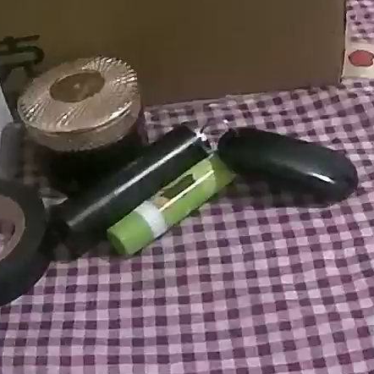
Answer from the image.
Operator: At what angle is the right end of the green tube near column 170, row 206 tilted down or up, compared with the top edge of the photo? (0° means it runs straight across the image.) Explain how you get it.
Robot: Ends: right column 224, row 163; left column 115, row 248
Result: 38° up
